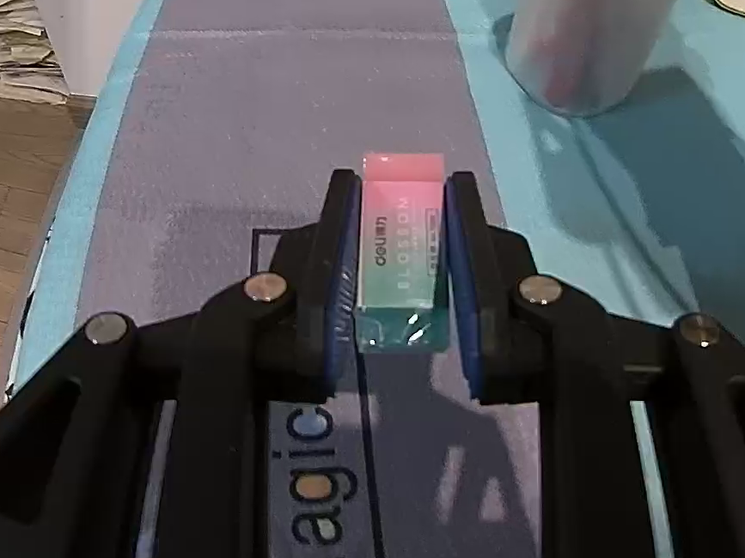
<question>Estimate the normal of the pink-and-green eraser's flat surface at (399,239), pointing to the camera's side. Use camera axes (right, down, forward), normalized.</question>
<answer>x=-0.10, y=-0.32, z=-0.94</answer>
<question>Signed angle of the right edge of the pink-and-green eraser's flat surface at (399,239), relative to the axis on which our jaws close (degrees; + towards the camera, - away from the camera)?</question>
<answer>3</answer>
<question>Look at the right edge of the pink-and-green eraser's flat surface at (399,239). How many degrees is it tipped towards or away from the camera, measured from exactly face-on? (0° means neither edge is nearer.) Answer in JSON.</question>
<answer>{"direction": "towards", "degrees": 4}</answer>
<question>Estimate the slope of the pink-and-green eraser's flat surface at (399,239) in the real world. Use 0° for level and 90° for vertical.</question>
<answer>11°</answer>
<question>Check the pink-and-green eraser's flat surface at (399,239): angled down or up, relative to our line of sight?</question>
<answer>up</answer>
